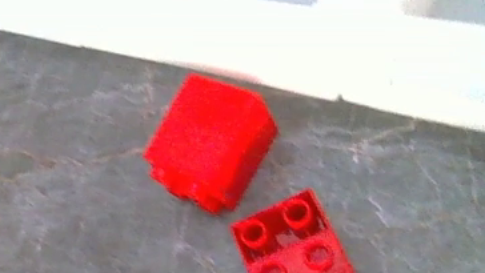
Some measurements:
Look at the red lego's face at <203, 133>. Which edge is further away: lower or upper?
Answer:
Upper
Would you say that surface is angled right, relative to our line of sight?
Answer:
No
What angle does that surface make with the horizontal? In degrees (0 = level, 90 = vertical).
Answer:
0 deg
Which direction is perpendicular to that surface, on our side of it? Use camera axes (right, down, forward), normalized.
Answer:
x=-0.28, y=-0.41, z=-0.87
